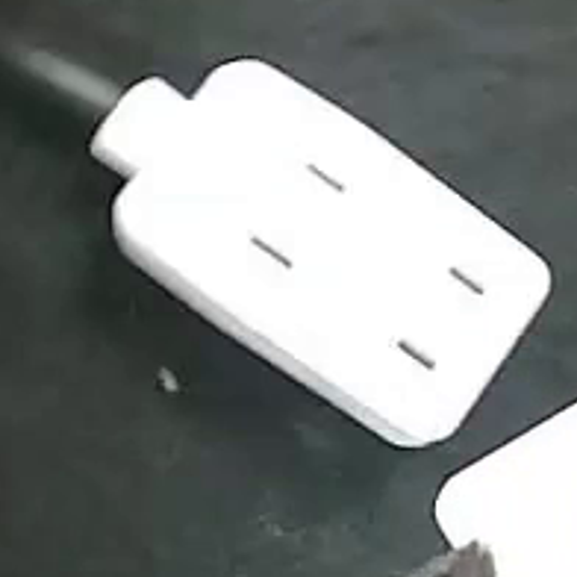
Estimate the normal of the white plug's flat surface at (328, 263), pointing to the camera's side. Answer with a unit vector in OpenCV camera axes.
x=0.07, y=-0.17, z=-0.98

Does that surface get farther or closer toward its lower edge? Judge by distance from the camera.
closer

